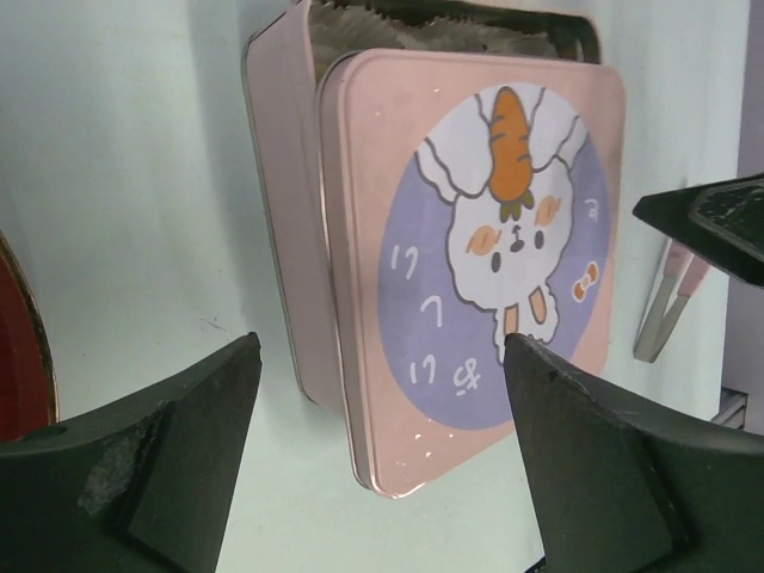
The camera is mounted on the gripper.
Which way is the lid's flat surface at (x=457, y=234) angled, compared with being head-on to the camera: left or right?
Right
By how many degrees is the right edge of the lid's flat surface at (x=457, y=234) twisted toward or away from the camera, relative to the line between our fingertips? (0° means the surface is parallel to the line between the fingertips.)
Away by 37 degrees
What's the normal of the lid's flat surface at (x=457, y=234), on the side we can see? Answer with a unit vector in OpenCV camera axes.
x=0.59, y=0.15, z=-0.80
